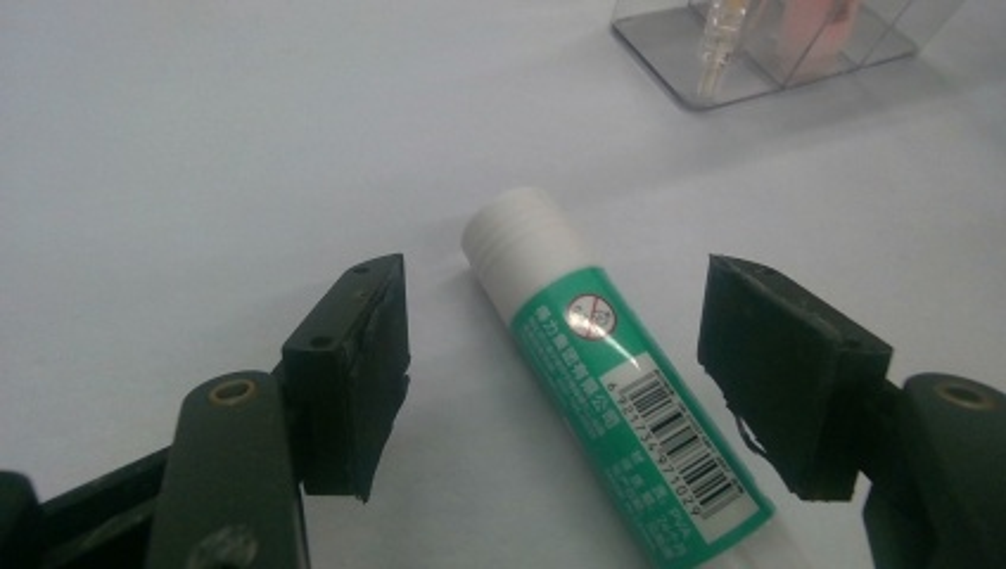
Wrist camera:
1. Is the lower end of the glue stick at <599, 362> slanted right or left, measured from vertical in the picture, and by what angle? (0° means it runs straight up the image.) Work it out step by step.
Ends: lower <716, 554>; upper <499, 198>
Result: 31° right
